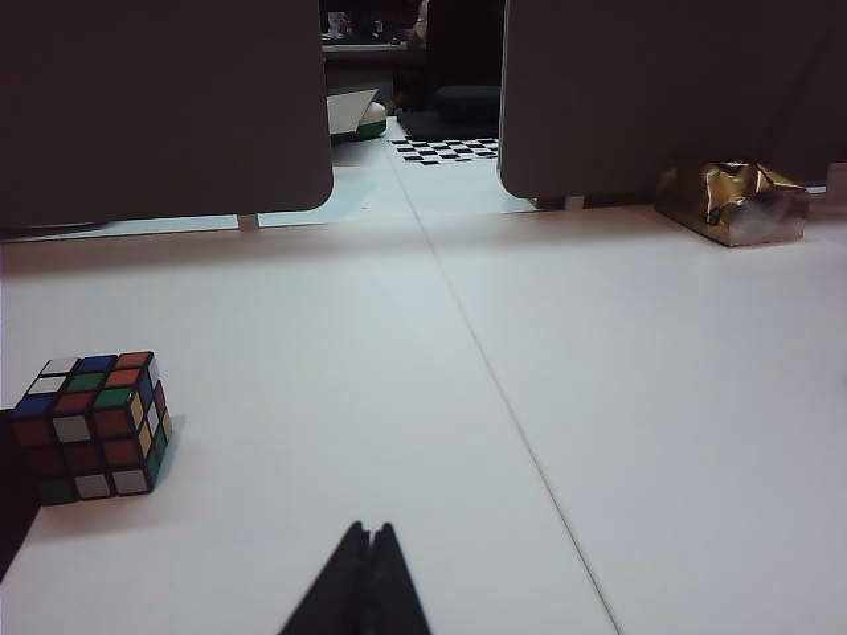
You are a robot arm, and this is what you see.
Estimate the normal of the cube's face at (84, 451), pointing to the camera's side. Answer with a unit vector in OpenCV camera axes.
x=0.18, y=0.46, z=-0.87
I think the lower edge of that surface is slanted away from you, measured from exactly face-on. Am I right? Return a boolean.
true
